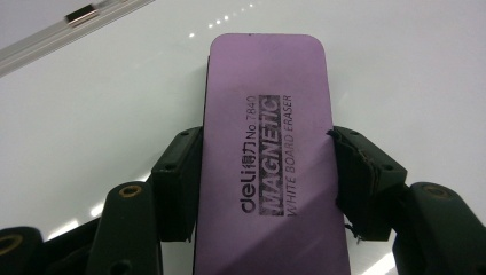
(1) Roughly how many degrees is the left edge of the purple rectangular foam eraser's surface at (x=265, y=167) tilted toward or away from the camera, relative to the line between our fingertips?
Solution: Toward the camera by 1°.
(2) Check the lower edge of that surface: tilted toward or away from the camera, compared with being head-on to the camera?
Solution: Toward the camera.
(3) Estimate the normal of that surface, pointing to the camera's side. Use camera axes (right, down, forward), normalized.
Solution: [0.02, -0.33, -0.94]
